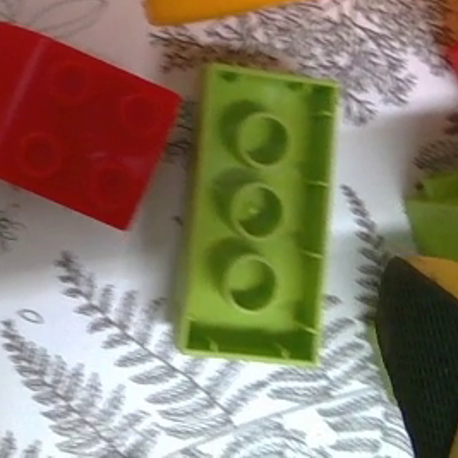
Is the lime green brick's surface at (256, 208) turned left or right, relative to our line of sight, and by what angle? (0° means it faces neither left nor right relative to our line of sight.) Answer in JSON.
{"direction": "right", "degrees": 18}

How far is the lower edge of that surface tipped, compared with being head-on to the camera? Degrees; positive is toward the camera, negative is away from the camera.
-5

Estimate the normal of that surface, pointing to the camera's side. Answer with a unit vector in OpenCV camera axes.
x=0.27, y=0.12, z=-0.96

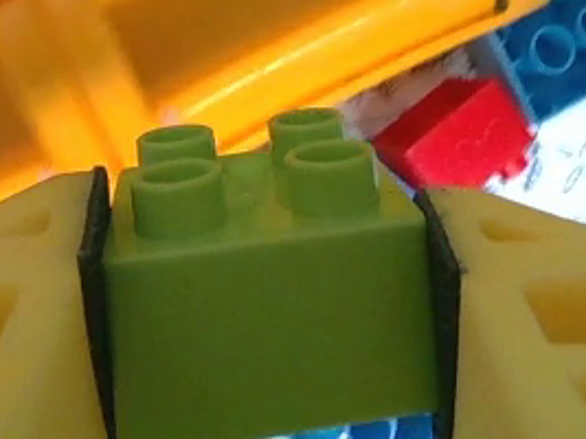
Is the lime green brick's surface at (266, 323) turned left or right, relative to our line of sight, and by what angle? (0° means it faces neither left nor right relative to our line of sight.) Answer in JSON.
{"direction": "right", "degrees": 7}

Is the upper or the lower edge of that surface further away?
Lower.

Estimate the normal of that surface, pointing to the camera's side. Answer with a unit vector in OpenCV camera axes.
x=0.14, y=0.36, z=-0.92

